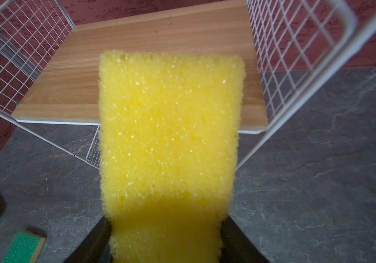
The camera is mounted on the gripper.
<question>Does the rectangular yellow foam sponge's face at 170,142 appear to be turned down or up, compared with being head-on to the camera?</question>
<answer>Down.</answer>
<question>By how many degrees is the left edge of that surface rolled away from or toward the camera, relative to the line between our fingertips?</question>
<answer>2 deg away from the camera.</answer>
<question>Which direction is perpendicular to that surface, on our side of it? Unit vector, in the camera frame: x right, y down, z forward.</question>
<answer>[0.14, 0.16, -0.98]</answer>
